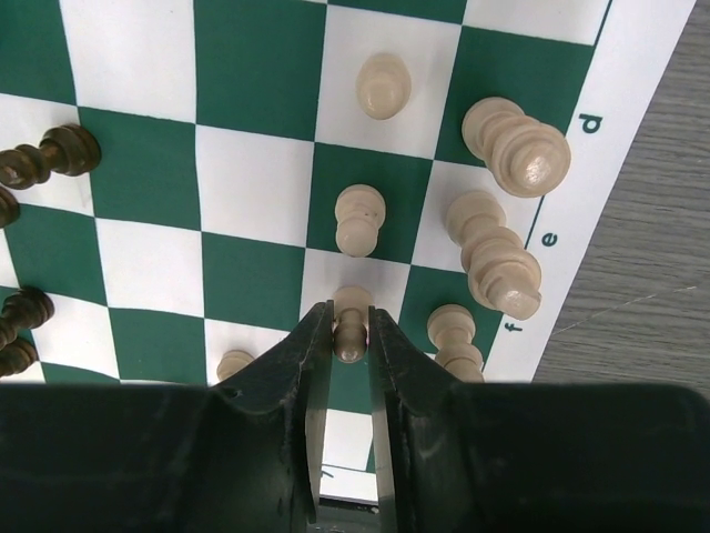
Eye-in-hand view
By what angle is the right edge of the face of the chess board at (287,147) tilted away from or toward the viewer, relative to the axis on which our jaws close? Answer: toward by 4°
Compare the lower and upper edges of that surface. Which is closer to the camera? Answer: upper
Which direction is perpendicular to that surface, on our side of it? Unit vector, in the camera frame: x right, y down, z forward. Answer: (-0.07, 0.47, -0.88)
